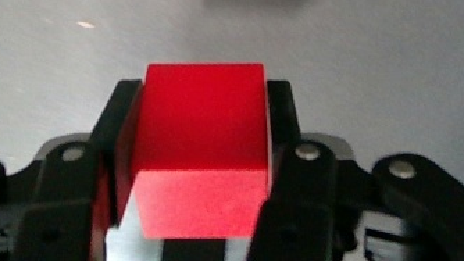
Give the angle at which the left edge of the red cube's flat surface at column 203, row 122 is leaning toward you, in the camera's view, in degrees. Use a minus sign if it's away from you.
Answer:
-3
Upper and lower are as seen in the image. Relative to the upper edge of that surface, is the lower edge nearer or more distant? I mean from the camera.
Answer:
Nearer.
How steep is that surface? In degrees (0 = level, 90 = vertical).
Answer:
90°.
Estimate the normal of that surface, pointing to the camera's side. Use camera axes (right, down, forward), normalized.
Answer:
(0.00, -0.54, -0.84)
